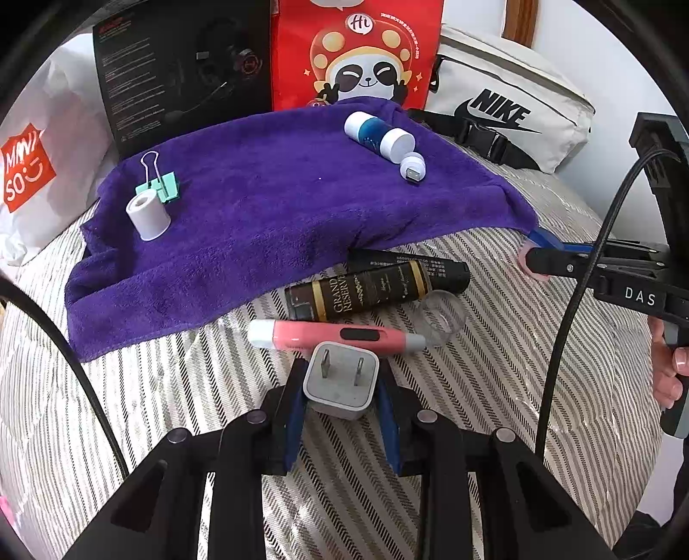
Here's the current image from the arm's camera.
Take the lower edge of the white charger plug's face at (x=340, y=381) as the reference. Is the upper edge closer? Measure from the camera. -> No.
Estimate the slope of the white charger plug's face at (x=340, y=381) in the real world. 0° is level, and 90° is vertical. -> 4 degrees.
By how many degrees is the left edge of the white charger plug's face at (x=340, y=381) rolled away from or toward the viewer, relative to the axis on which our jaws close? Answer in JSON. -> {"direction": "away", "degrees": 1}
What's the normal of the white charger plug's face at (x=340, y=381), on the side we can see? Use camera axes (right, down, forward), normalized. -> (0.01, -0.58, -0.81)
